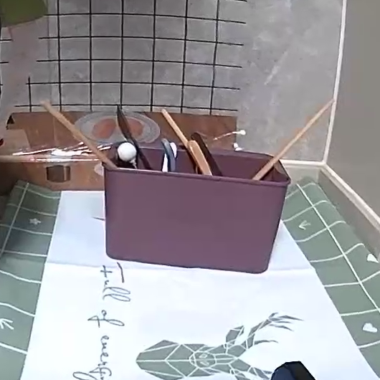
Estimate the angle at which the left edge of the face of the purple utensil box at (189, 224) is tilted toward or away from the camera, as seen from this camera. 0 degrees
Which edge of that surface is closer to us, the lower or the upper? the upper edge
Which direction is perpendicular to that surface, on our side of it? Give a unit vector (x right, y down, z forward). (0.01, 0.40, -0.92)
